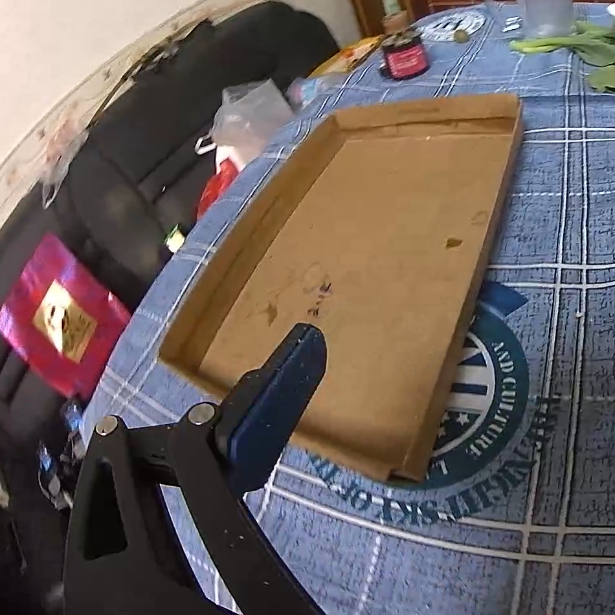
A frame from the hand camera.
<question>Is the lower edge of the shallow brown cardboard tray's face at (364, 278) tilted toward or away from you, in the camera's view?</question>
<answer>toward</answer>
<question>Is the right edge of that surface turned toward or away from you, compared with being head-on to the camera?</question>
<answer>toward</answer>
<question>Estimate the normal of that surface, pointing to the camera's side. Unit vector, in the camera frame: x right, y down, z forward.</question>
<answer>[-0.48, -0.55, -0.68]</answer>
